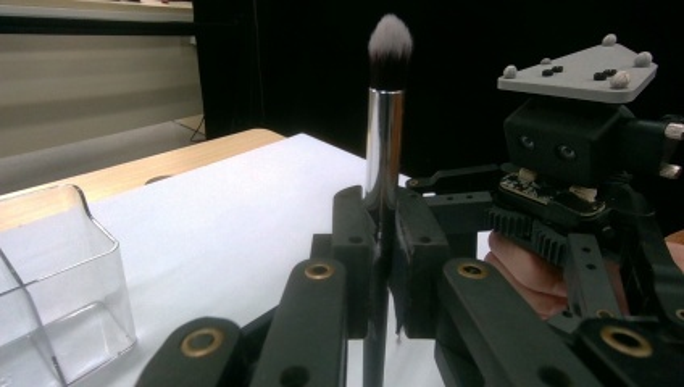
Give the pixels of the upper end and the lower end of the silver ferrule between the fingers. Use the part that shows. (x=388, y=90) and (x=381, y=226)
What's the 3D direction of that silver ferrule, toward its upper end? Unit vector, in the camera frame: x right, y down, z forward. [0.01, -0.93, -0.36]
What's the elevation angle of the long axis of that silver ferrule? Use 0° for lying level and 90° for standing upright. 78 deg
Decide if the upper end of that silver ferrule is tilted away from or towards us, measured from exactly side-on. towards us
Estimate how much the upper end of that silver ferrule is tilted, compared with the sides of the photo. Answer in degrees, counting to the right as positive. 3
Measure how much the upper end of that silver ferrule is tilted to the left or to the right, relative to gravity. to the left by 10 deg
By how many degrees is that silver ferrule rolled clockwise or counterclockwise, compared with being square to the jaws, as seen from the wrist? 0 deg
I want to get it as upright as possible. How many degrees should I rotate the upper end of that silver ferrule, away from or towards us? turn it towards us by 7 deg
